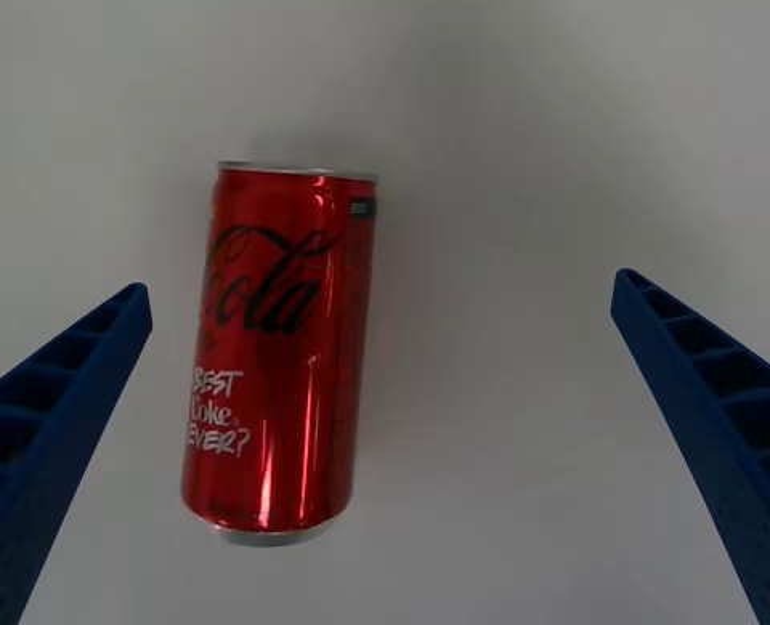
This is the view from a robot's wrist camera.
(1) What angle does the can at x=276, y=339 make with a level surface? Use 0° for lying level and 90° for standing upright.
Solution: 1 degree
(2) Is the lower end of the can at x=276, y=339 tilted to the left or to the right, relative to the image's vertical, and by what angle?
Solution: To the left by 5 degrees
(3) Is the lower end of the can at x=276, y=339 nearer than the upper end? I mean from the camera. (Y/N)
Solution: N
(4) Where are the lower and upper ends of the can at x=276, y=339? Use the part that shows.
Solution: x=258, y=545 and x=291, y=166
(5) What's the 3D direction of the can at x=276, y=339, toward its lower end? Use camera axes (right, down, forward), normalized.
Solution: (-0.07, 0.98, 0.18)
